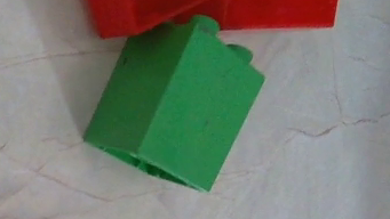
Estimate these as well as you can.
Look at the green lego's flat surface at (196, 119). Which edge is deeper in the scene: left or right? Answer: right
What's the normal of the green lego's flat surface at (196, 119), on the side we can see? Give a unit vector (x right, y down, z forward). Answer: [0.66, 0.07, -0.75]
